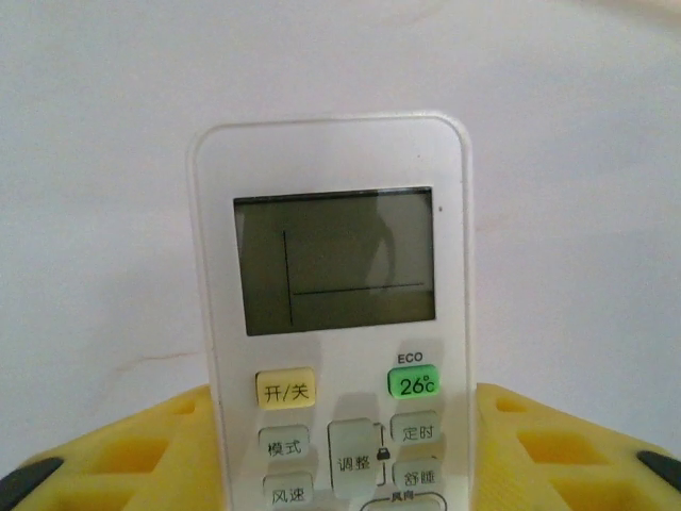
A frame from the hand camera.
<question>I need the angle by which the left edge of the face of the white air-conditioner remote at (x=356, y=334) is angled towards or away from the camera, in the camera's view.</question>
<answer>7° towards</answer>
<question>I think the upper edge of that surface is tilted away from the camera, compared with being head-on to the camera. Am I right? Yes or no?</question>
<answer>no</answer>
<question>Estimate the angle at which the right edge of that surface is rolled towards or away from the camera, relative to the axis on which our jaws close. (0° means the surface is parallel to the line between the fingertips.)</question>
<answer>6° away</answer>
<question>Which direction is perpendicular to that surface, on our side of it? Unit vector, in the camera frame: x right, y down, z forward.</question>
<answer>x=0.09, y=0.09, z=-0.99</answer>
